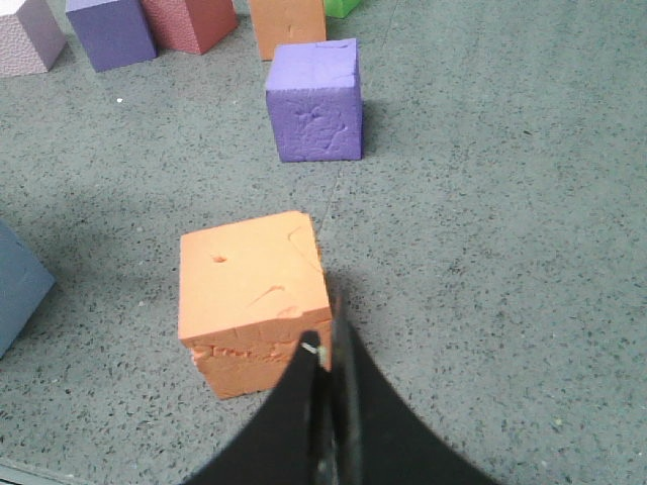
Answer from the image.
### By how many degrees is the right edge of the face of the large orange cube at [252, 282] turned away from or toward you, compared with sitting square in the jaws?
4° toward

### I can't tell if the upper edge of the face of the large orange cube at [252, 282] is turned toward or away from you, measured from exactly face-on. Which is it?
Away

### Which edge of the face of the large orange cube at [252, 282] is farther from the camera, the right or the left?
Left

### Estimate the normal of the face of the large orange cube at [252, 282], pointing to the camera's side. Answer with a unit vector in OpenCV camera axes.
(-0.10, -0.65, -0.76)

